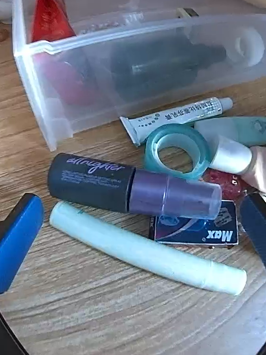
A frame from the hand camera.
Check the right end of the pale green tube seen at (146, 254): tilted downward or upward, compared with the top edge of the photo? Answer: Down.
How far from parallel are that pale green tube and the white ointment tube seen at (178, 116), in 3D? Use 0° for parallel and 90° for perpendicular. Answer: 42 degrees.
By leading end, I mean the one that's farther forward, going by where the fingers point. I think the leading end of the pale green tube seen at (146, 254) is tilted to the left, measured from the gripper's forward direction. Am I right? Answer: Yes.
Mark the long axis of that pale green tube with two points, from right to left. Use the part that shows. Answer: (245, 285) and (52, 210)
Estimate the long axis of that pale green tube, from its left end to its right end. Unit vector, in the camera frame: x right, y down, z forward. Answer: (0.92, 0.38, -0.13)
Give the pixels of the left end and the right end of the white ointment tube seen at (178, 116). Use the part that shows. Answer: (123, 131) and (232, 101)
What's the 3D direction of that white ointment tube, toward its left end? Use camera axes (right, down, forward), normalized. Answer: (-0.95, 0.30, -0.13)
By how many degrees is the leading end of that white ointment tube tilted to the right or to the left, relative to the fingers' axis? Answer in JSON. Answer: {"direction": "right", "degrees": 74}
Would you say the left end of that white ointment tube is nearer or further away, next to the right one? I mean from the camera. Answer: Nearer.
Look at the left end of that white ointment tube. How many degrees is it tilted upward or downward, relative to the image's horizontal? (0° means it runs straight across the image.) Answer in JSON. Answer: {"direction": "down", "degrees": 15}
